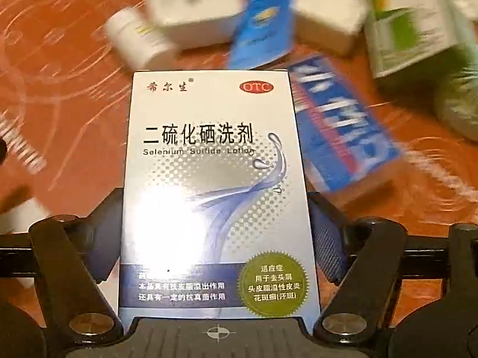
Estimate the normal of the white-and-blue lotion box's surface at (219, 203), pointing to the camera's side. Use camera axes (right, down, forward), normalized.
[0.02, -0.41, -0.91]
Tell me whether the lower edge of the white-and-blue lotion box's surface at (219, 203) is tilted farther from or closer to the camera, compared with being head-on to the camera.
closer to the camera
